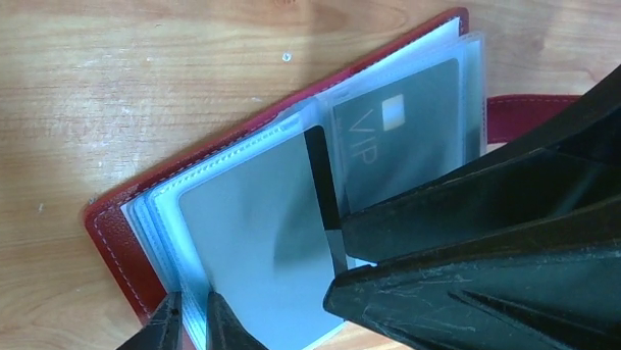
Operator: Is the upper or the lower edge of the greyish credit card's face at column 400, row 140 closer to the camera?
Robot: upper
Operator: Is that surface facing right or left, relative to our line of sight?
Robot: right
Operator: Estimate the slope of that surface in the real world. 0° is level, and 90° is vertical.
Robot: 5 degrees
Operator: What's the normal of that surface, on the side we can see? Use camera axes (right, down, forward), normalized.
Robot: (0.60, 0.17, -0.78)
